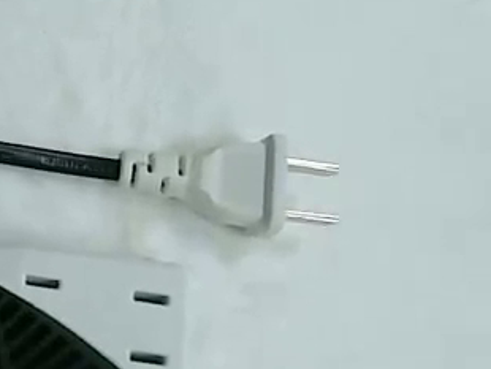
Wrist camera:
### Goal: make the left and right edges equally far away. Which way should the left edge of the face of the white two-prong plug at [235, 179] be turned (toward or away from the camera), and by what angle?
turn it away from the camera by 16 degrees

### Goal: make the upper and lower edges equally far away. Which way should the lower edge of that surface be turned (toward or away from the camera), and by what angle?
turn it away from the camera by 10 degrees

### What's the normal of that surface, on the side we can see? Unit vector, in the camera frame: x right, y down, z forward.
x=0.29, y=-0.17, z=-0.94

